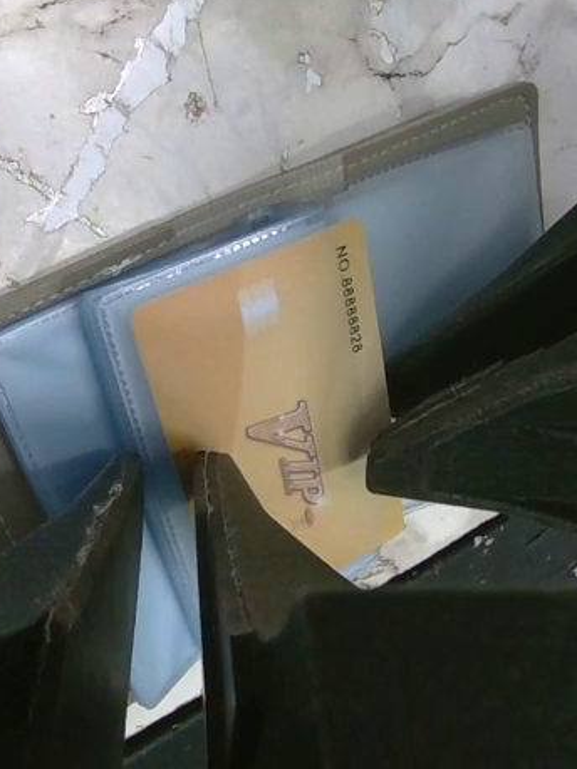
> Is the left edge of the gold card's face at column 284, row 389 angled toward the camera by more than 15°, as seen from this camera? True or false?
true
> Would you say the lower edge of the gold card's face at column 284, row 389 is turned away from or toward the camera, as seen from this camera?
away from the camera
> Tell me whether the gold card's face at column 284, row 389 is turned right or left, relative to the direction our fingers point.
right
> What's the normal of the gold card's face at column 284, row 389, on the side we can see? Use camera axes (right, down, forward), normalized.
x=0.56, y=0.28, z=-0.78
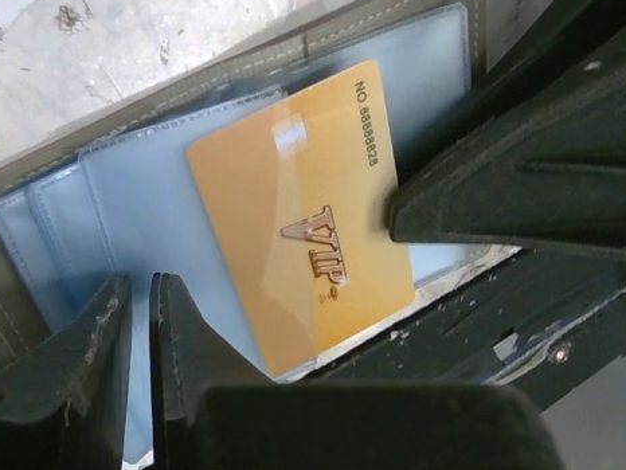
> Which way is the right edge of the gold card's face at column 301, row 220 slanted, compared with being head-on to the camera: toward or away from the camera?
away from the camera
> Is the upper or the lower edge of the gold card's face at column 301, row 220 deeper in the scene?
the lower edge
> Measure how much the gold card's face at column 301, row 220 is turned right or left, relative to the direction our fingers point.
19° right
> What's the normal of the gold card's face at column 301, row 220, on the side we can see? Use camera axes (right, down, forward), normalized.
x=0.50, y=0.39, z=-0.77
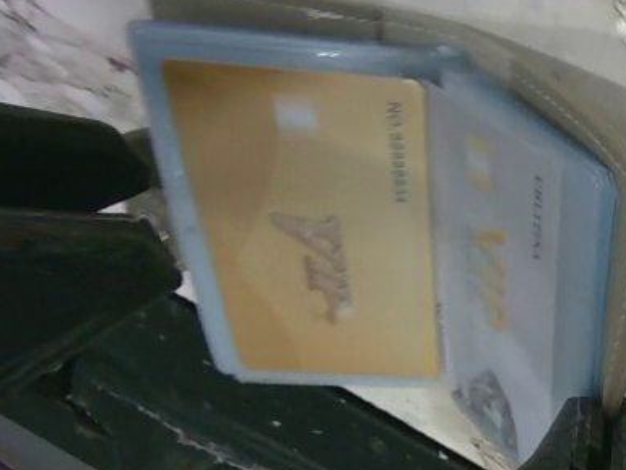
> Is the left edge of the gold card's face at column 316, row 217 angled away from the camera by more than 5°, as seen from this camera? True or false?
true
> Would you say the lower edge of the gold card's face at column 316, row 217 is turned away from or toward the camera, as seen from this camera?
away from the camera
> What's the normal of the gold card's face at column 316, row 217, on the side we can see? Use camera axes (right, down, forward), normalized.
x=-0.27, y=0.47, z=-0.84
